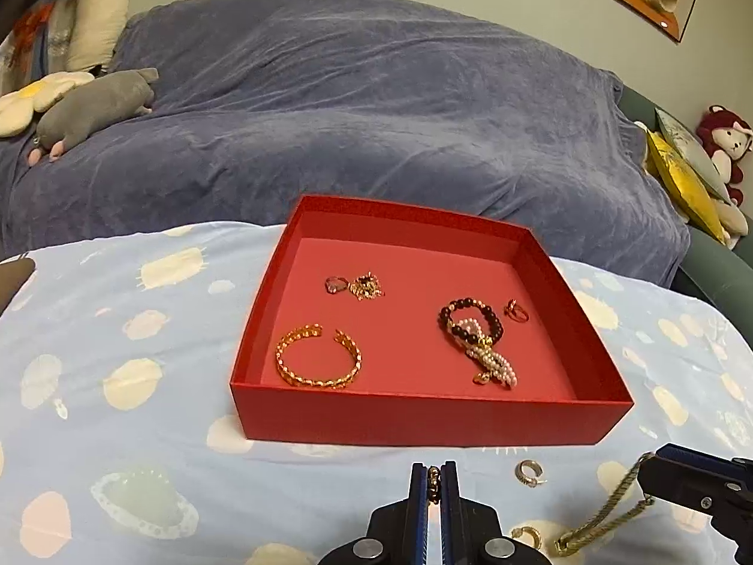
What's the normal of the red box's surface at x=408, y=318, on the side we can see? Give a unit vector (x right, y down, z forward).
x=0.13, y=-0.81, z=-0.57
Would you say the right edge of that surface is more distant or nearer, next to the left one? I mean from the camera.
more distant
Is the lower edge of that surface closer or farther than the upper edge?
closer
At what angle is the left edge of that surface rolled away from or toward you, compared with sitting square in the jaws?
toward by 13°
